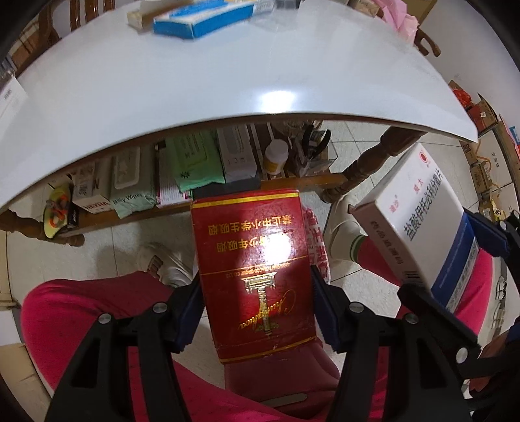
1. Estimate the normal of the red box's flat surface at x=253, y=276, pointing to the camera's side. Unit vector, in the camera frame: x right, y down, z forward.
(0.20, -0.14, -0.97)
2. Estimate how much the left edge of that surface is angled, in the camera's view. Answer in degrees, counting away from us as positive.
-10
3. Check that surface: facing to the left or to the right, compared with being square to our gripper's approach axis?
Right.
